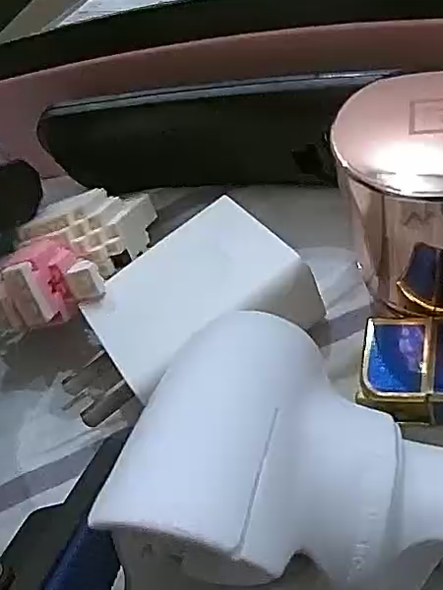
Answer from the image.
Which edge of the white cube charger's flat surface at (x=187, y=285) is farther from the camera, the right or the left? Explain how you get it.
Normal (right, down, forward): [-0.32, -0.58, -0.74]
Result: the left edge
